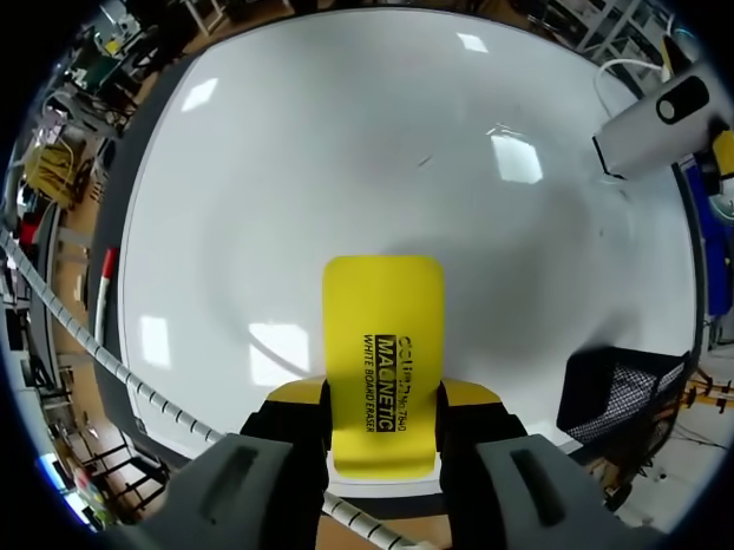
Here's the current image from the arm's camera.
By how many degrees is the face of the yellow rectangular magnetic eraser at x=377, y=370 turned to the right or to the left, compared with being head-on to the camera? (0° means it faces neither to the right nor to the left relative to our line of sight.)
left by 1°
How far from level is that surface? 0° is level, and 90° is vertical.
1°
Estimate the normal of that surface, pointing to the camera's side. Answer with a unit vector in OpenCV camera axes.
x=-0.06, y=-0.09, z=-0.99
